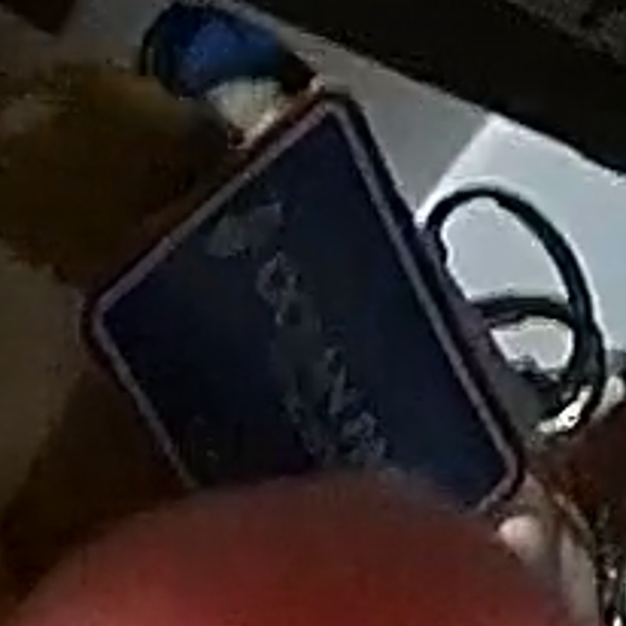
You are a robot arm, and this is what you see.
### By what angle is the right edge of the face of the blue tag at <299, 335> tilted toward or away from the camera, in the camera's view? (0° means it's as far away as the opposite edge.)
away from the camera by 34°

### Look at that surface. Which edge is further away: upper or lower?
the lower edge

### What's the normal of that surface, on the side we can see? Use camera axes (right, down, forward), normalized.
x=0.55, y=0.21, z=-0.81

